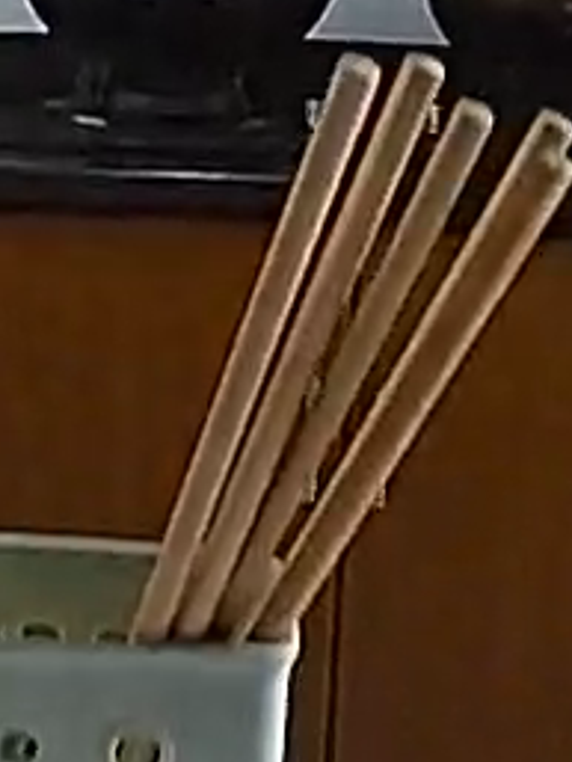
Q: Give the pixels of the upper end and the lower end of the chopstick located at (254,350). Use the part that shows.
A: (363,59) and (147,644)
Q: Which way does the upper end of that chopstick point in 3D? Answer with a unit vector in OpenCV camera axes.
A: x=0.30, y=-0.79, z=-0.54
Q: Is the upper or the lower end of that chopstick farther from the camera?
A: Lower.
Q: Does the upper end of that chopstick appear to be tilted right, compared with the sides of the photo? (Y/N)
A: Y
